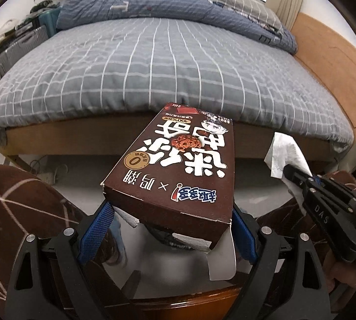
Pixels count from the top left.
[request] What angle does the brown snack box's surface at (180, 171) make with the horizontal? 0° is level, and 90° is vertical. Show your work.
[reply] Normal (right, down, forward): (0.11, -0.72, -0.69)
Up: (0.16, -0.48, -0.86)
Result: 17 degrees
